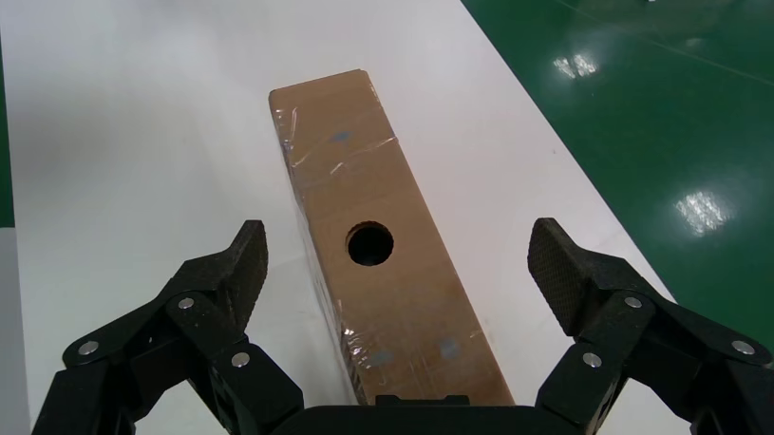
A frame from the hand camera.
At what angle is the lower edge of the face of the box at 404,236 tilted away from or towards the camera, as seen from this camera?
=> 21 degrees towards.
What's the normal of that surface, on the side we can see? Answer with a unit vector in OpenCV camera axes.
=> x=0.06, y=-0.39, z=-0.92
